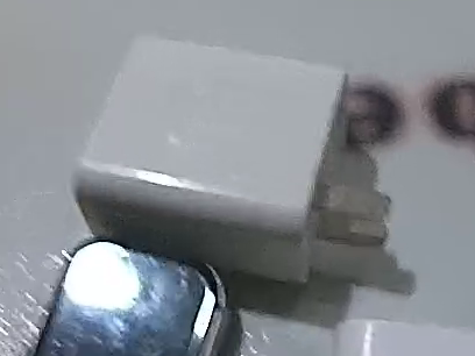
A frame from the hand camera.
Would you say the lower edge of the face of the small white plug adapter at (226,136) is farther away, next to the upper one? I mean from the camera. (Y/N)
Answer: N
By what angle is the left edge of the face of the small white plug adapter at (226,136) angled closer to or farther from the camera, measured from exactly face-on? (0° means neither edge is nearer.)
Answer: farther by 7 degrees
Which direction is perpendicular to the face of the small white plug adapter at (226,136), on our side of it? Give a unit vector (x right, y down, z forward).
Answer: [-0.10, -0.54, -0.84]
